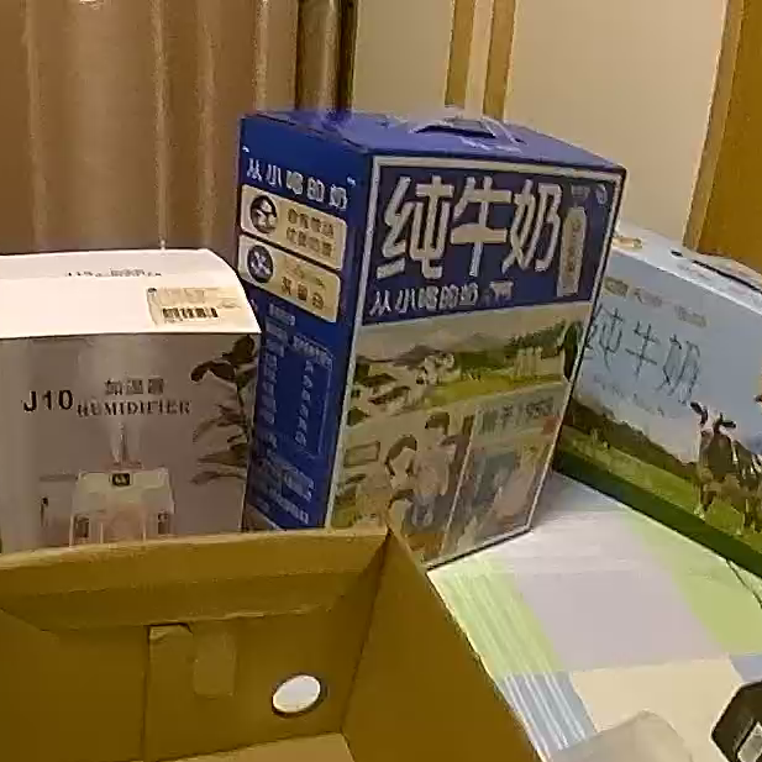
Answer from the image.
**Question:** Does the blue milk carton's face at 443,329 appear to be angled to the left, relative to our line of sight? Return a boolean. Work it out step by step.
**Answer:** Normal (right, down, forward): [0.68, 0.39, -0.62]
Result: False

